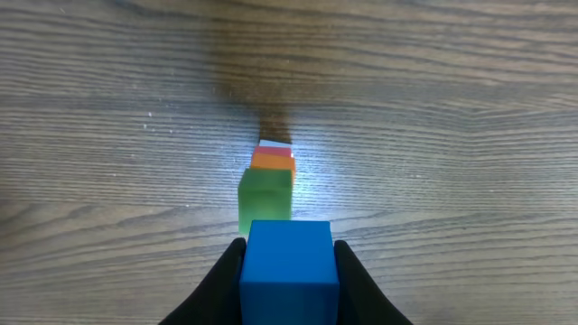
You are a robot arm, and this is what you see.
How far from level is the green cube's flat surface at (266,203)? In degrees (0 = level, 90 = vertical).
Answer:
6 degrees.
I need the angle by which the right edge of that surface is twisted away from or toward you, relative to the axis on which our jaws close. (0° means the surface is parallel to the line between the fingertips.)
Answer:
Away by 3 degrees.
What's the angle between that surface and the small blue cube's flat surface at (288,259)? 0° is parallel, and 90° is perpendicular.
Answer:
75 degrees.
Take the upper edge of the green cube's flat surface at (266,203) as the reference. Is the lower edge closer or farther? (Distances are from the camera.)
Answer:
Farther.
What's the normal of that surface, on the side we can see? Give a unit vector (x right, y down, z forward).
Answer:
(0.05, 0.19, -0.98)
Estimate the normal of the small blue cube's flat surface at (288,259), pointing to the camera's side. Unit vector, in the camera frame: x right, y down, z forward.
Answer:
(0.01, -0.90, -0.44)
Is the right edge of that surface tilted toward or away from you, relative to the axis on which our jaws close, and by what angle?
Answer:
0 degrees.
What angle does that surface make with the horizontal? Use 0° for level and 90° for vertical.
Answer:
81 degrees.
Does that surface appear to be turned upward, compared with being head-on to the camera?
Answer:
Yes.
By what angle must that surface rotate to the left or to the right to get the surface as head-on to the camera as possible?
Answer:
Turn it left by 1 degree.
